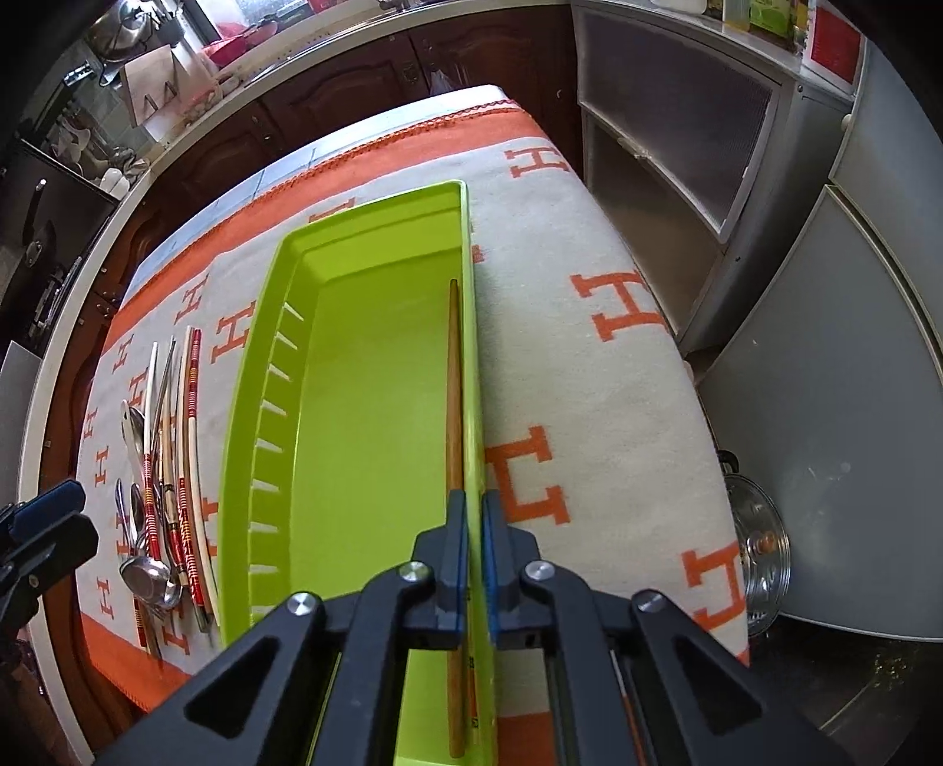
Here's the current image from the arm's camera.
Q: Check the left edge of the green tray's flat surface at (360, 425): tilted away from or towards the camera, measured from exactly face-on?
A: away
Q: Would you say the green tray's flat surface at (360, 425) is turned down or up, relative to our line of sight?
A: up
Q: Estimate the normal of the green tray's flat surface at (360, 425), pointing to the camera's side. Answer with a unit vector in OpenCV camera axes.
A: (-0.16, -0.40, -0.90)
